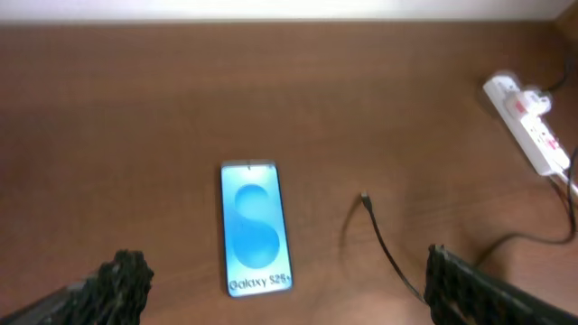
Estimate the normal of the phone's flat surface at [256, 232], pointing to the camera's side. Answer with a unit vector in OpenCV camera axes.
(0.22, -0.41, -0.88)
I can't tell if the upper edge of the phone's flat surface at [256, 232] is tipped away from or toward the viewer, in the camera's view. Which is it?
Away from the viewer
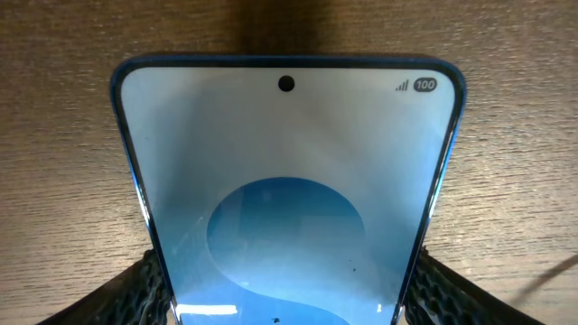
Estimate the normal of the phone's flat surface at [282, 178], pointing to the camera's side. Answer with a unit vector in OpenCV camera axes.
(-0.01, 0.46, -0.89)
